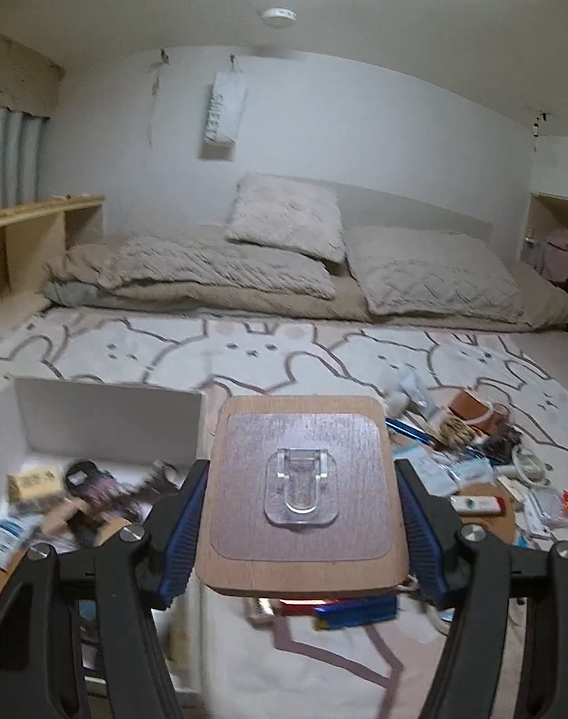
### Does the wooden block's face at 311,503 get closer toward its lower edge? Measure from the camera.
Yes.

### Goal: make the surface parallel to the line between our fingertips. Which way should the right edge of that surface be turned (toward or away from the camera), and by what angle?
0 degrees.

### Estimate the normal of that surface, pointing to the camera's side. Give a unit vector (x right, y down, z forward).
[-0.01, -0.70, -0.71]

